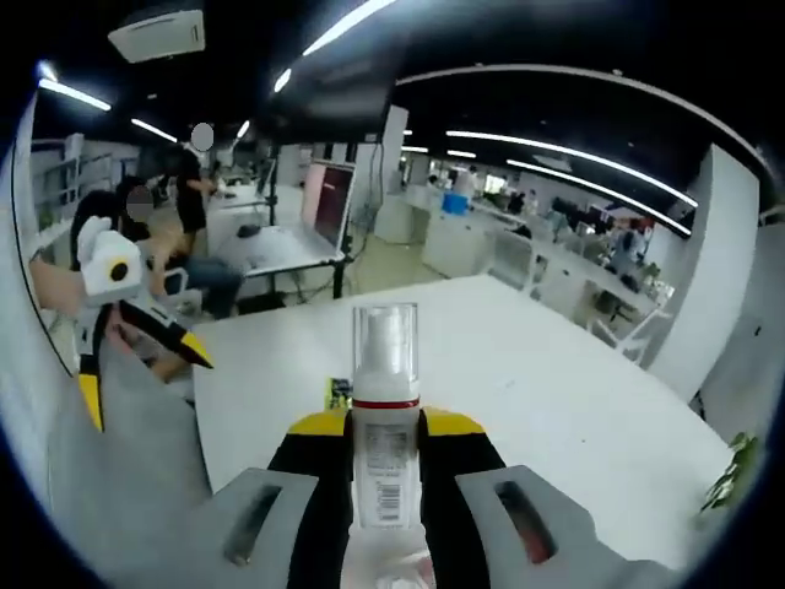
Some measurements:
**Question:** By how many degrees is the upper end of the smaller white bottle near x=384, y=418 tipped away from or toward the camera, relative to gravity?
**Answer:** Away by 29°.

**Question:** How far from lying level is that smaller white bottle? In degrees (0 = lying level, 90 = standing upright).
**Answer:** 58°.

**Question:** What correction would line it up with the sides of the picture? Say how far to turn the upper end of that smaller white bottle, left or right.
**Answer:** Turn it right by 1°.

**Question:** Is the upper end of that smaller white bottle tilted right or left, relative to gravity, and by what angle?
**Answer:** Left by 17°.

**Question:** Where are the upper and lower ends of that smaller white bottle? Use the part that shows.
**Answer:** x=382, y=305 and x=387, y=529

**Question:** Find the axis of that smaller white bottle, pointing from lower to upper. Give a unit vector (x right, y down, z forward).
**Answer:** x=-0.02, y=-1.00, z=0.08

